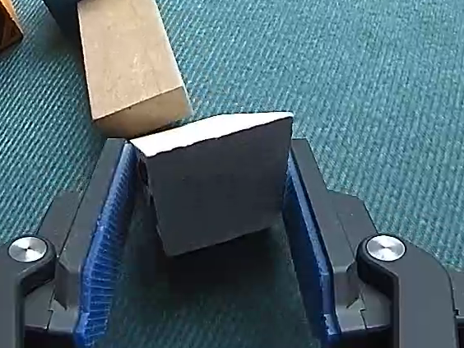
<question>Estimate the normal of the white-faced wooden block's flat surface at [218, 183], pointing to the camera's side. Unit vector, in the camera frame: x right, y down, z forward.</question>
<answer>(0.28, 0.70, -0.66)</answer>
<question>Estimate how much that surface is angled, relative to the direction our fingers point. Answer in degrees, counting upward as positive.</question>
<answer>-14</answer>
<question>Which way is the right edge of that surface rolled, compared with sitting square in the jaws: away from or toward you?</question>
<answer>away</answer>
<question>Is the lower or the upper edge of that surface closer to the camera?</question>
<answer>upper</answer>
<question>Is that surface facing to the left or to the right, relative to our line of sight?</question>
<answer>right</answer>
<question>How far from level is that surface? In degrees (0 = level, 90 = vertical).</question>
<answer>74°</answer>
